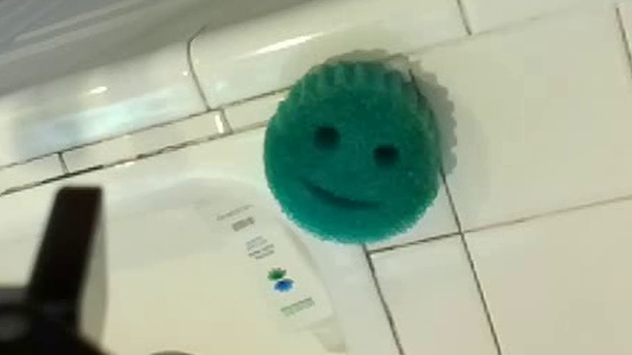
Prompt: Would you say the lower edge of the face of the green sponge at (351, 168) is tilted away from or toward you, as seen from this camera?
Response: Away.

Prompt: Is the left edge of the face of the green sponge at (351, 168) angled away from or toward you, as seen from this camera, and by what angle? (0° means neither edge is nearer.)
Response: Away by 2 degrees.

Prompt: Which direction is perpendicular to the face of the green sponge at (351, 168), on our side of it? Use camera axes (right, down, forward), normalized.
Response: x=-0.07, y=0.32, z=-0.95

